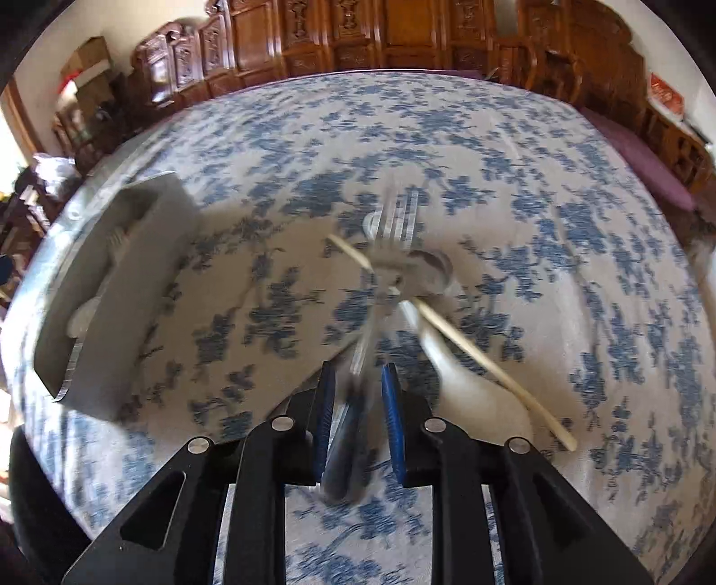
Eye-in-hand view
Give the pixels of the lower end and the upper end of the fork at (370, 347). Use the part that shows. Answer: (334, 505) and (402, 188)
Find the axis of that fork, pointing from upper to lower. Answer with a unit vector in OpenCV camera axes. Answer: (-0.21, 0.84, -0.50)
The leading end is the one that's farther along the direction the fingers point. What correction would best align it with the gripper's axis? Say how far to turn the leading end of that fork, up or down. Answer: turn it 47 deg down
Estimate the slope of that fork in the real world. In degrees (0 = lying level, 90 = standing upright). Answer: 0 deg
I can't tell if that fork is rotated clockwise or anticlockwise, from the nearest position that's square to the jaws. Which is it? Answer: clockwise
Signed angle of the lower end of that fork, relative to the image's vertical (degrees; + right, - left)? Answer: -12
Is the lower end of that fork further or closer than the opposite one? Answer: closer
